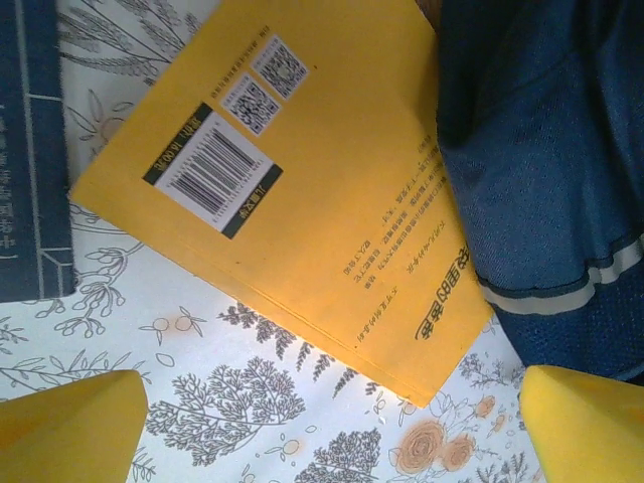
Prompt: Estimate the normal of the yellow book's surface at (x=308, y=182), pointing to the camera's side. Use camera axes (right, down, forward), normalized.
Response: [0.42, 0.26, -0.87]

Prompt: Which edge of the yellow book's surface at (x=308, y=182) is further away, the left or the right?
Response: Right.

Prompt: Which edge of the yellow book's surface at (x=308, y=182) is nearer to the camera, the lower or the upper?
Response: Upper.

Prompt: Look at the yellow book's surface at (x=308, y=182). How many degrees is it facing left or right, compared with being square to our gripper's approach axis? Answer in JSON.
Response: {"direction": "right", "degrees": 26}

